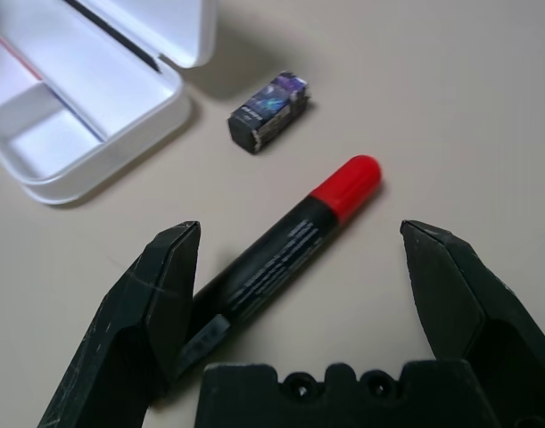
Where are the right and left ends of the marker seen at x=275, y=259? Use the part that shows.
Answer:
x=375, y=160 and x=168, y=363
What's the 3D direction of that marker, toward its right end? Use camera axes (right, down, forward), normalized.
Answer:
(0.70, -0.64, 0.32)
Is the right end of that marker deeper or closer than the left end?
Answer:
Deeper.
